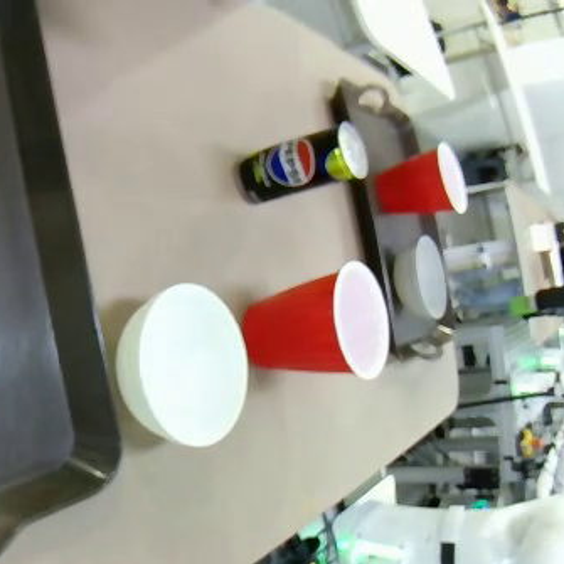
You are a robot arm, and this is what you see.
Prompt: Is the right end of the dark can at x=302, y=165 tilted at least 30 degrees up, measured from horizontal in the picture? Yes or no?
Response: No

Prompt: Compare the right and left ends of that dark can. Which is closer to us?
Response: The right end

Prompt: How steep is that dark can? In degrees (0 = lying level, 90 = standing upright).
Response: 89 degrees

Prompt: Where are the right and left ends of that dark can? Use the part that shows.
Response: x=364, y=147 and x=239, y=184

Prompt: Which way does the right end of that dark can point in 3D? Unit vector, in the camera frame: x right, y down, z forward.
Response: x=0.85, y=-0.17, z=-0.50

